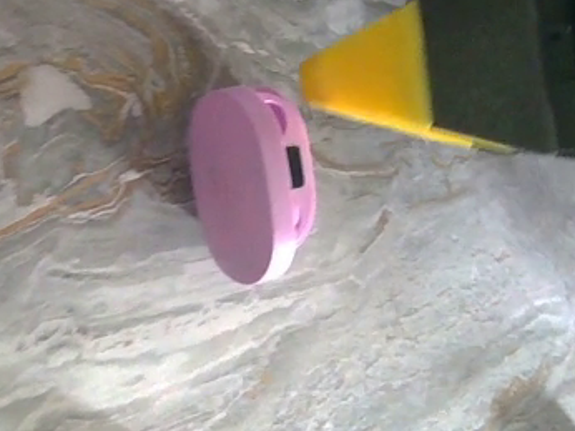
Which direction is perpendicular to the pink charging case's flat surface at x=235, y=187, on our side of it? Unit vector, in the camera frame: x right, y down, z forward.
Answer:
x=-0.80, y=0.17, z=-0.57
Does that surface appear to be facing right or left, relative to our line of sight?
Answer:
left
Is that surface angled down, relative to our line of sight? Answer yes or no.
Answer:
yes
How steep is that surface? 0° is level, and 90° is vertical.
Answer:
87°
